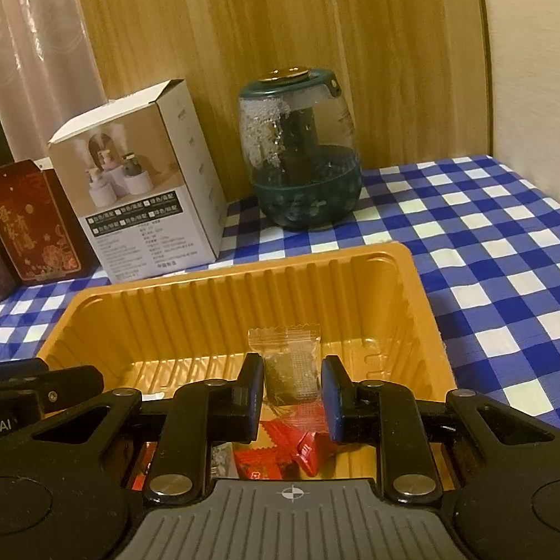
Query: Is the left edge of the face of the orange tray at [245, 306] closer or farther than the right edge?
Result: Farther
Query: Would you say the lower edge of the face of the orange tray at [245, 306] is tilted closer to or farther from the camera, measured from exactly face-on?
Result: Farther from the camera
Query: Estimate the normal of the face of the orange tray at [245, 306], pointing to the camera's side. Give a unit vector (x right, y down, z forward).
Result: (-0.12, 0.36, -0.93)
